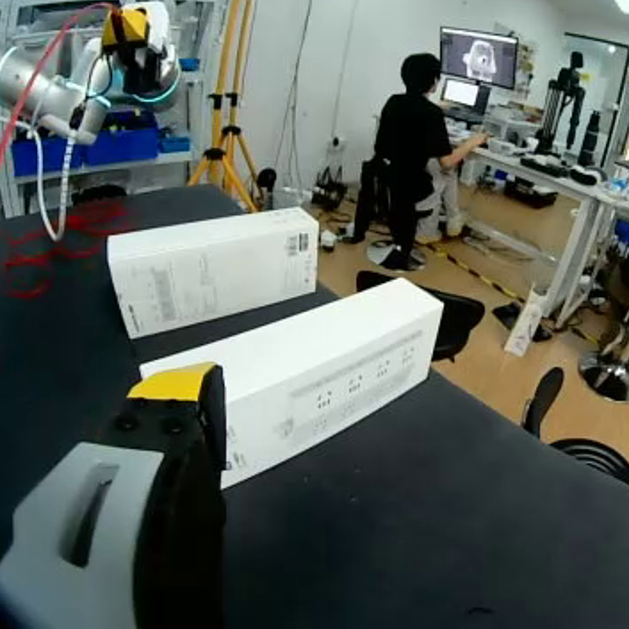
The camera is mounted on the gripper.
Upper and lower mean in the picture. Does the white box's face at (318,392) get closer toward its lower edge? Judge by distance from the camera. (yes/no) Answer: no
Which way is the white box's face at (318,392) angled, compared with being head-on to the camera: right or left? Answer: right
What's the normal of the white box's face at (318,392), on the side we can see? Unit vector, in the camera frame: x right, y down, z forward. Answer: x=0.54, y=0.50, z=-0.67
